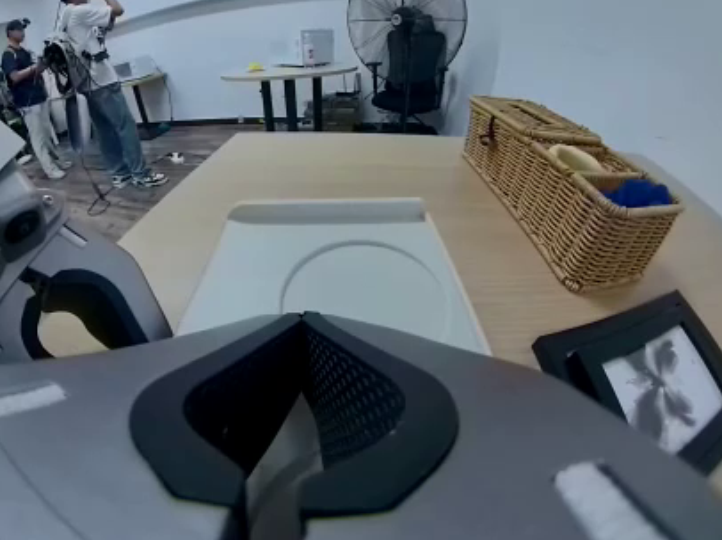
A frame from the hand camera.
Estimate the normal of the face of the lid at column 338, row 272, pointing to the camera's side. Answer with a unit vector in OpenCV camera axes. [0.04, -0.65, -0.76]
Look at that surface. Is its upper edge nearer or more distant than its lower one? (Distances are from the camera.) more distant
